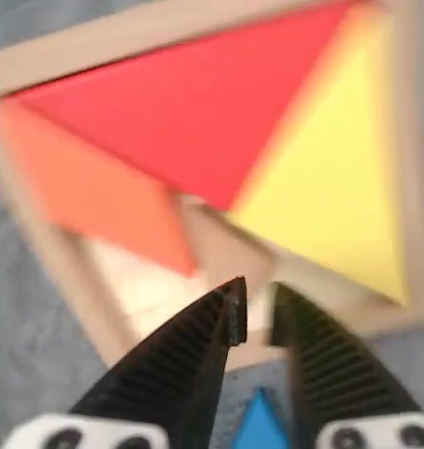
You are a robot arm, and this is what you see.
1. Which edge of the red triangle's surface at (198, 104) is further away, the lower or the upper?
The lower edge.
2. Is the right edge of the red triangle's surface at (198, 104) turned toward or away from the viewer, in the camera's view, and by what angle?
Toward the viewer by 8°.
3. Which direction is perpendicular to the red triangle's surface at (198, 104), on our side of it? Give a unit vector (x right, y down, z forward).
x=-0.11, y=0.41, z=-0.90
